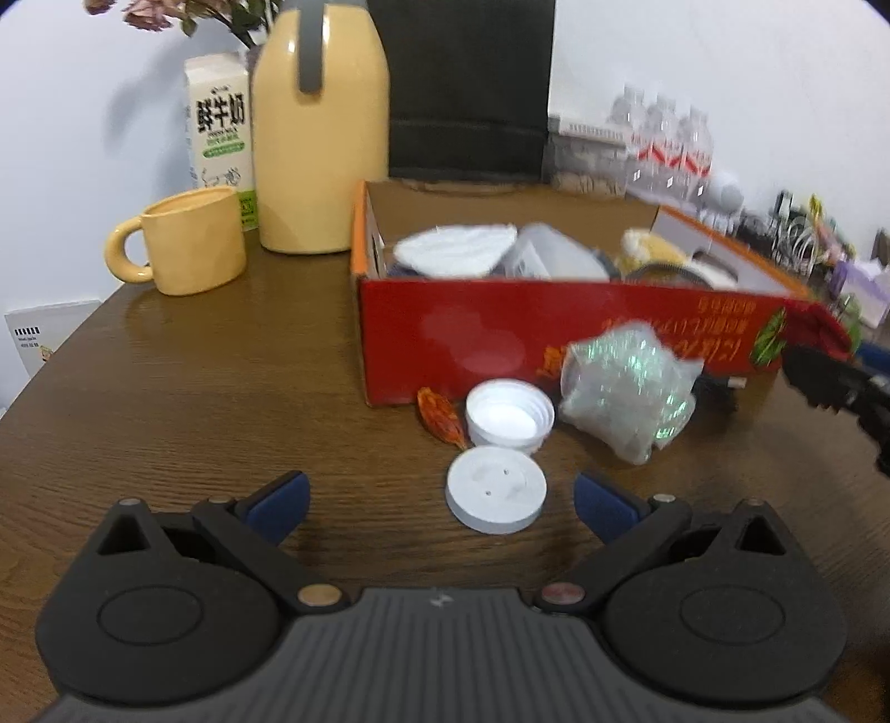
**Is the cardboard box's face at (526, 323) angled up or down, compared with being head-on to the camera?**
Down

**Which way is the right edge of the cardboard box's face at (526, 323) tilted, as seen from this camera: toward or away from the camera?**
Away

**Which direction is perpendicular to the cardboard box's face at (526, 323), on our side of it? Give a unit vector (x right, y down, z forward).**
x=0.17, y=0.63, z=-0.76

